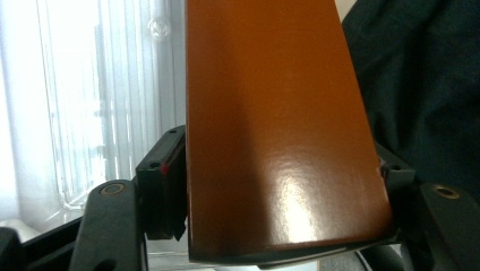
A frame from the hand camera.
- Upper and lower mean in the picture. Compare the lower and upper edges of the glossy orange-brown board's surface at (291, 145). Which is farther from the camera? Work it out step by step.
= Normal (right, down, forward): (0.05, -0.27, -0.96)
Result: Upper.
